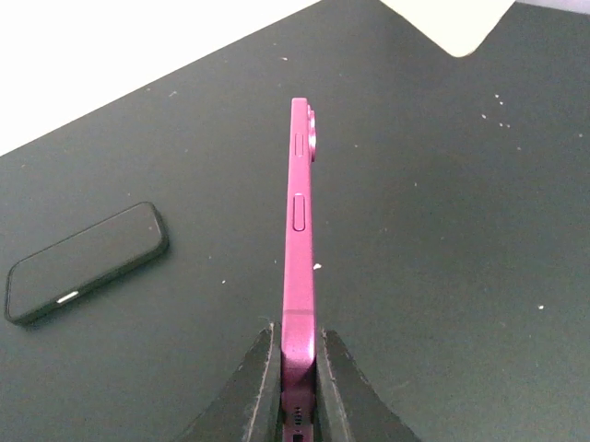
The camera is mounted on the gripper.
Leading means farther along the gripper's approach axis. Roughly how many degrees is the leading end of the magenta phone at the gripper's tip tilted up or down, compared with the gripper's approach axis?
up by 18°
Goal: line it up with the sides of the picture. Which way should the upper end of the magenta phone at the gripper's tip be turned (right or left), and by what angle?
turn it left by 1°
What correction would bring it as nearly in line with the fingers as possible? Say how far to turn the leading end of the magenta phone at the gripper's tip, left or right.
turn it left by 1°
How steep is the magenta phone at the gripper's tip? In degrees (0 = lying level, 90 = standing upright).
6°
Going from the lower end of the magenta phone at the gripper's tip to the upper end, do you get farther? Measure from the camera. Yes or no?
yes
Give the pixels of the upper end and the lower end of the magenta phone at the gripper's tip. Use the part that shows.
(302, 98) and (295, 441)
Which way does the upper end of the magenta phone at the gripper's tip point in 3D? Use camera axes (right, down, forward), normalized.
[0.02, -0.68, 0.73]
